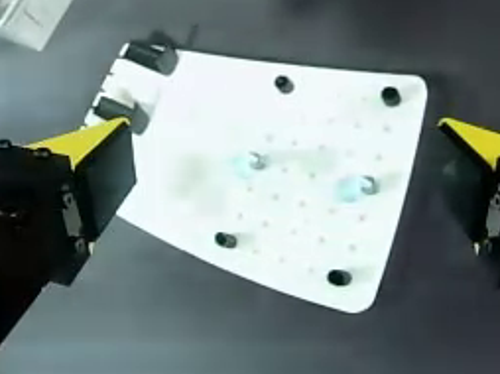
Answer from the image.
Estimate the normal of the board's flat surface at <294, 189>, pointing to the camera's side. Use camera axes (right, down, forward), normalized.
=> (-0.46, -0.24, -0.85)
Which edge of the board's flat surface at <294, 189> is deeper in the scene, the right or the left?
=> left
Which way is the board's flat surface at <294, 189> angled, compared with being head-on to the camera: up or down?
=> up
